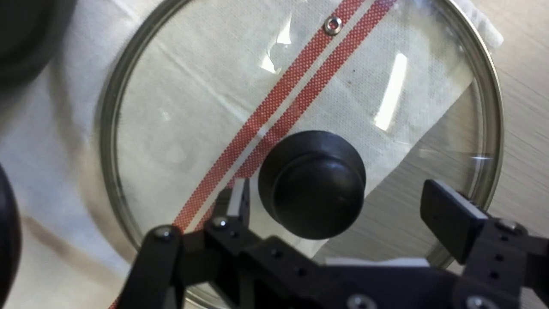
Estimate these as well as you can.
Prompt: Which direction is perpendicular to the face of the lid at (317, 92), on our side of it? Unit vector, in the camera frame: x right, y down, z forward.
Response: (0.04, 0.27, -0.96)

